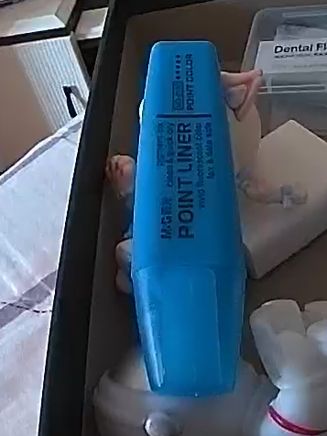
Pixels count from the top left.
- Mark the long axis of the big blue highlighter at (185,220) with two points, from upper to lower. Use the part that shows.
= (179,41) and (195,395)
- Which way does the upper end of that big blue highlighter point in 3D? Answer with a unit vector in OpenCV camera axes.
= x=-0.01, y=-0.90, z=0.44
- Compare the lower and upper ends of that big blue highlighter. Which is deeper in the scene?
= upper
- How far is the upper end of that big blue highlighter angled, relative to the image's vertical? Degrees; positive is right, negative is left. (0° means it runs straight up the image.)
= -3
